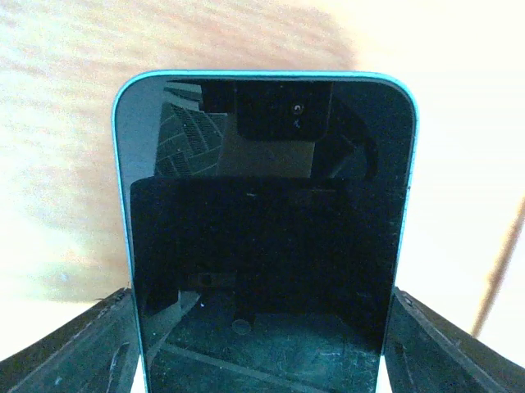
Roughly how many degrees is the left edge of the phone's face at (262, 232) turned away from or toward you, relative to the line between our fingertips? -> 2 degrees toward
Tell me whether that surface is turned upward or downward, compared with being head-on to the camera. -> down
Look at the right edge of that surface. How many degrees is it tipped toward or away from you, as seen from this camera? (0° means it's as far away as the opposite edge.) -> 2 degrees away
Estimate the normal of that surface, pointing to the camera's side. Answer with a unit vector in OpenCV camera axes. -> (0.03, 0.28, -0.96)
